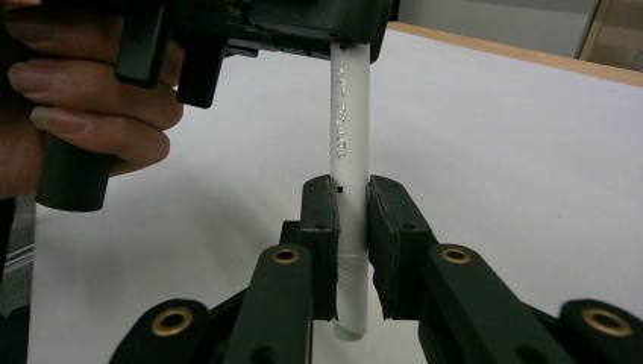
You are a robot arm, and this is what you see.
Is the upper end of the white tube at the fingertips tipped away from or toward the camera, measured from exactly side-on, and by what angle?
away by 4 deg
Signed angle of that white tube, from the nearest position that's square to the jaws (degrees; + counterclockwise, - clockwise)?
1
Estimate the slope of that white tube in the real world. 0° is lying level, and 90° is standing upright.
46 deg
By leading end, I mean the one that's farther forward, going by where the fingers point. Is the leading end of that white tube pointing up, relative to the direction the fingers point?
yes
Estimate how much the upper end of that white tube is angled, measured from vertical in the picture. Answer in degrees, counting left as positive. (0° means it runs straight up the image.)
1
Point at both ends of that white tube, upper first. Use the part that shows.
(350, 43) and (353, 339)
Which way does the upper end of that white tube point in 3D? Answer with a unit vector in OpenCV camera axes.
[0.00, -1.00, 0.08]
